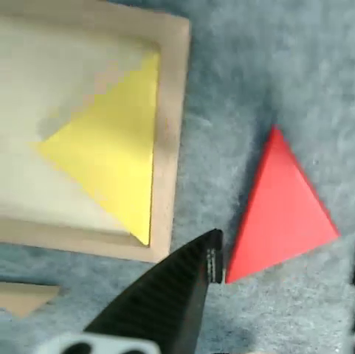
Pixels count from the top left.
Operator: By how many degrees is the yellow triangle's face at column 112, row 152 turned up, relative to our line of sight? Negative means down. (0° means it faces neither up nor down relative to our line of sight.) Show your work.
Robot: Normal (right, down, forward): (-0.16, 0.50, -0.85)
Result: -28
